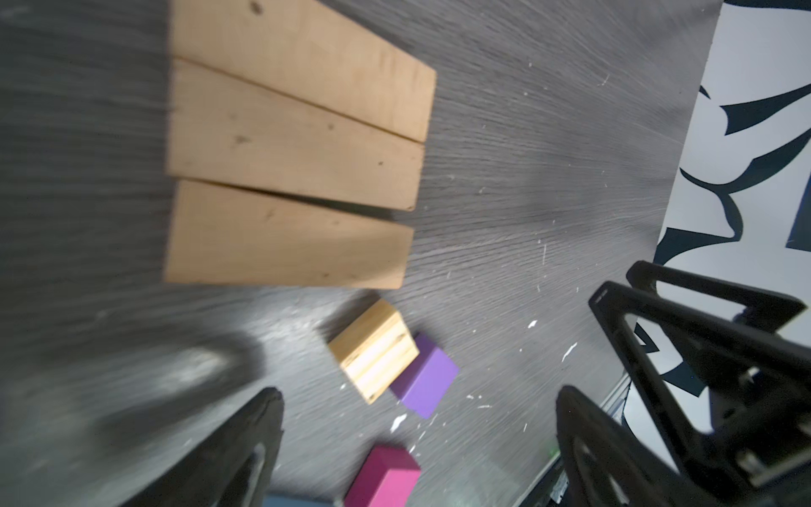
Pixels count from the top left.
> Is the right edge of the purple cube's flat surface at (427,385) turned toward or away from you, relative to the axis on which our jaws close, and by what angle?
away from me by 38 degrees
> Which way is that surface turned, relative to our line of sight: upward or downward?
downward
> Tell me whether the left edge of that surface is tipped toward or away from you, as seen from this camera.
toward me
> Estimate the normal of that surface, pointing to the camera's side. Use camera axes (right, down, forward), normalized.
(0.61, 0.27, -0.75)
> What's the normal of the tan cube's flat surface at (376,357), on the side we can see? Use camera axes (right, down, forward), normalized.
(0.61, 0.25, -0.75)
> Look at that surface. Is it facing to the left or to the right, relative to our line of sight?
to the right
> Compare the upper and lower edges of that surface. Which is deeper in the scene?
the lower edge
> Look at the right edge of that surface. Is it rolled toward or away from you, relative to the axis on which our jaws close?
away from me
